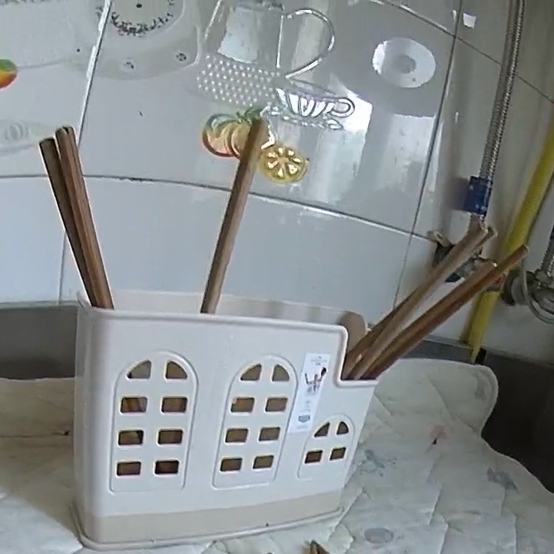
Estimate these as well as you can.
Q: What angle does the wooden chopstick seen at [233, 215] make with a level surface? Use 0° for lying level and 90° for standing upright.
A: 75°
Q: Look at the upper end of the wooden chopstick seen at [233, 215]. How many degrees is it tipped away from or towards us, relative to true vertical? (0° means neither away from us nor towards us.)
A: towards by 14°
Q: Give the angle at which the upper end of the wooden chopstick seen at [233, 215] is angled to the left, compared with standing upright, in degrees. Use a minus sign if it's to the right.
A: -5
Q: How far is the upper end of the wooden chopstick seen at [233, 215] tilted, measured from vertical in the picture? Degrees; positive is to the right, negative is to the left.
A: 16
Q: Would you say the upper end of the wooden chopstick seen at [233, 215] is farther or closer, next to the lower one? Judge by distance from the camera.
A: closer
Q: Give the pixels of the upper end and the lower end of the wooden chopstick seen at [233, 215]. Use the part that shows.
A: [262, 118] and [207, 314]
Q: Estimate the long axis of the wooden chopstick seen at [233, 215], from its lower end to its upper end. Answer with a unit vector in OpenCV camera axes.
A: x=0.28, y=-0.90, z=-0.33
